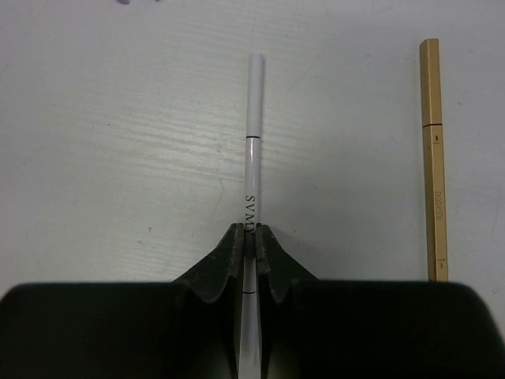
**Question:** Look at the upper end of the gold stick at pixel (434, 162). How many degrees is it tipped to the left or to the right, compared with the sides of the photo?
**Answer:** Left by 2 deg.

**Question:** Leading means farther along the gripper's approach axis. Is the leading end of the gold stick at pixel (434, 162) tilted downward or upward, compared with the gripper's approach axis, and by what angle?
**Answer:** Up by 42 deg.

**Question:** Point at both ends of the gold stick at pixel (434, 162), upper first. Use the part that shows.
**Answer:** (430, 39) and (437, 280)

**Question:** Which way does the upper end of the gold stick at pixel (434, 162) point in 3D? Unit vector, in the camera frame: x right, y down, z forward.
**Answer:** x=-0.04, y=-1.00, z=-0.02

